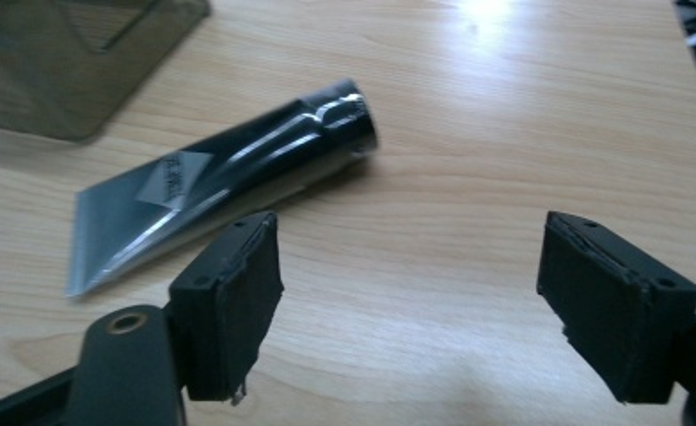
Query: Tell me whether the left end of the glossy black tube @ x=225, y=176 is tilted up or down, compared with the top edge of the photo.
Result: down
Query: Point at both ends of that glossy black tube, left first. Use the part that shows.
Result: x=44, y=262 and x=369, y=109
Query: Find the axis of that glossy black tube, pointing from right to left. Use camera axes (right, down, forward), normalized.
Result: x=-0.90, y=0.43, z=0.01
